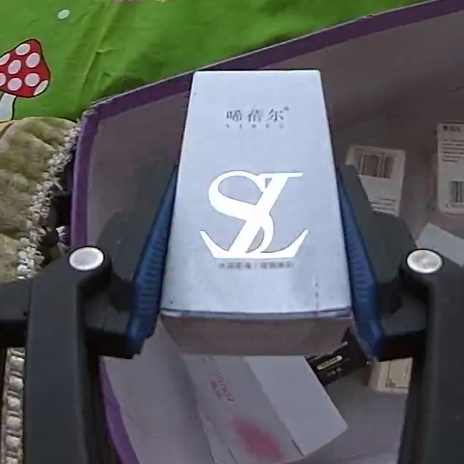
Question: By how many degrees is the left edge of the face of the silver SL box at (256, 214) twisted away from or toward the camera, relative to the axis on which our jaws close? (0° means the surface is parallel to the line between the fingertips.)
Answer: 2° away

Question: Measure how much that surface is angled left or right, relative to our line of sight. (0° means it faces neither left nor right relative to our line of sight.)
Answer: 2° left

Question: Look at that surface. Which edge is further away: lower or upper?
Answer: Upper

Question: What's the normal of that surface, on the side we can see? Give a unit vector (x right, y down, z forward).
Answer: x=-0.08, y=-0.50, z=-0.86

